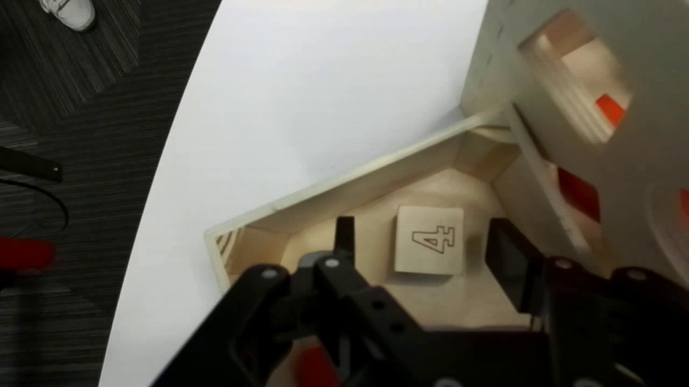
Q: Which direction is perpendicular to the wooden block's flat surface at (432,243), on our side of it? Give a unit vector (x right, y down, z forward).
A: x=-0.07, y=-0.26, z=-0.96
